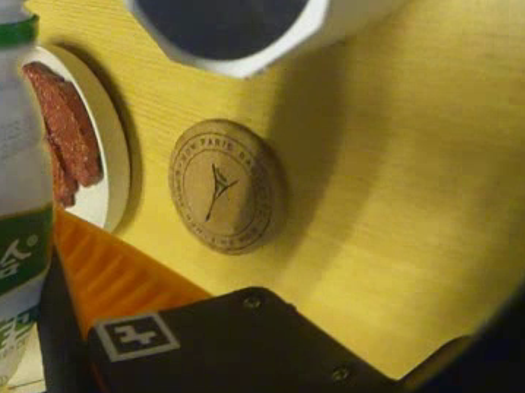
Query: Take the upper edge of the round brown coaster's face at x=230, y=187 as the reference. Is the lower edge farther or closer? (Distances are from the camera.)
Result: Farther
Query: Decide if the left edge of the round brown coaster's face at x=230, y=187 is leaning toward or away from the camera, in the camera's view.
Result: Away
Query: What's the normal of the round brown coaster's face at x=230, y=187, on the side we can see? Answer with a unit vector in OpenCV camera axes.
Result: x=-0.63, y=0.36, z=-0.69
